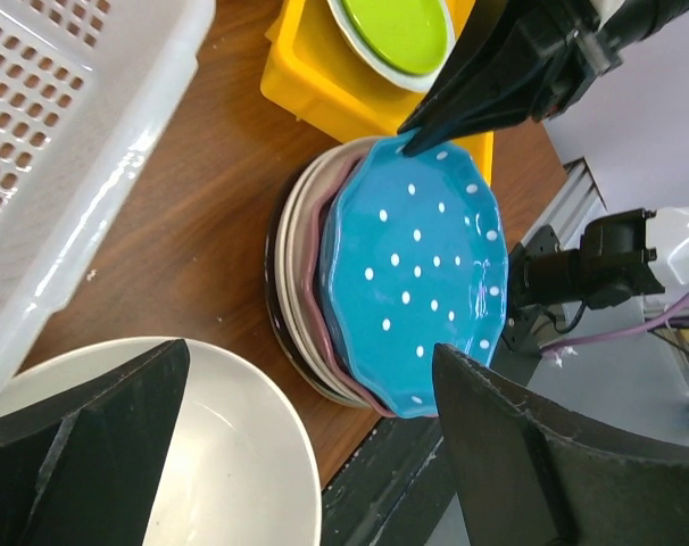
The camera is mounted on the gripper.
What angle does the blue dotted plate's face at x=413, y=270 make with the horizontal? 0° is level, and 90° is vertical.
7°
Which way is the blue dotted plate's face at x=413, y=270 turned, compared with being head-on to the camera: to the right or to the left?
To the right
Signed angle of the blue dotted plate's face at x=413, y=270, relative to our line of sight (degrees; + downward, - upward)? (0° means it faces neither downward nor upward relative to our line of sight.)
-5
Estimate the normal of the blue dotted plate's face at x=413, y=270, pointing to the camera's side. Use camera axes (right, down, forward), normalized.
(0.62, -0.06, -0.78)
